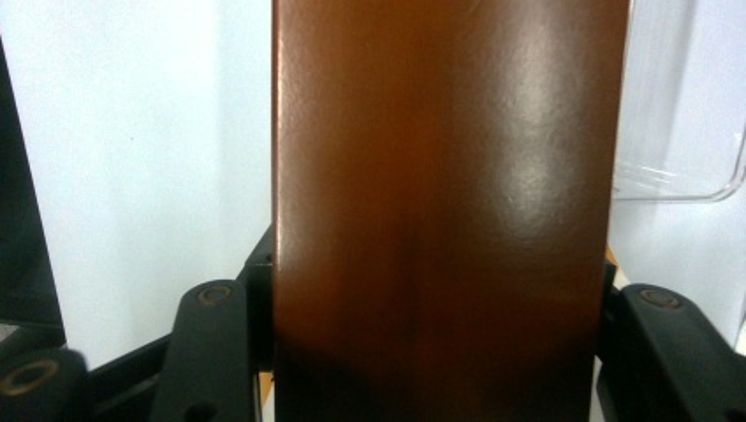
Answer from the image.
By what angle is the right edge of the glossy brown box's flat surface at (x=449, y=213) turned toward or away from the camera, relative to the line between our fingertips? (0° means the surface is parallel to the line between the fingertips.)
2 degrees toward

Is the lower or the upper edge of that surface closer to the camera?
upper

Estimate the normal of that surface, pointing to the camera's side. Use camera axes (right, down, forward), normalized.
x=-0.03, y=0.14, z=-0.99

